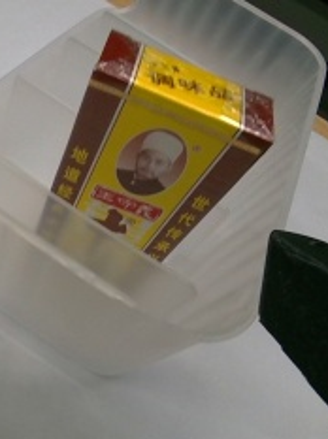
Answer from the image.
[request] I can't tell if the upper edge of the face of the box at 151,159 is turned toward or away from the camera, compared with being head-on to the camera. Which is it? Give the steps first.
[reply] Normal (right, down, forward): [-0.11, 0.76, -0.64]
Result: Toward
